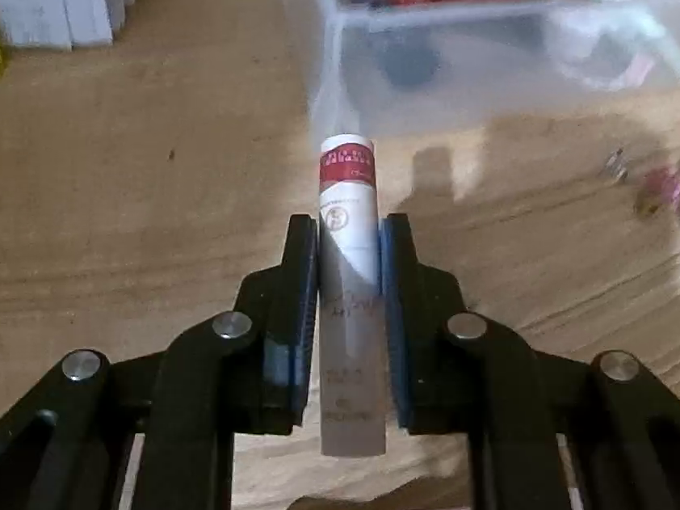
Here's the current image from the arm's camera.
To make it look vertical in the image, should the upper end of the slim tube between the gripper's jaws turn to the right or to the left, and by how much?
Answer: turn it 1° right
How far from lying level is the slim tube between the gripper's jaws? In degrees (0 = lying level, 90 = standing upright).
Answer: 9°
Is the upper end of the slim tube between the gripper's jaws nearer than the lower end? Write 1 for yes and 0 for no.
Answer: 0
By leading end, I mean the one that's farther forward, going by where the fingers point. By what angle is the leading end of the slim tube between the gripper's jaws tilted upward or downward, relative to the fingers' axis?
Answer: 40° up
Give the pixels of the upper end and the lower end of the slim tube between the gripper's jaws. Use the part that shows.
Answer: (x=347, y=134) and (x=355, y=458)
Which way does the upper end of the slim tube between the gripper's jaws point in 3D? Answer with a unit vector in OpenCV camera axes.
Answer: (-0.01, -0.95, 0.30)
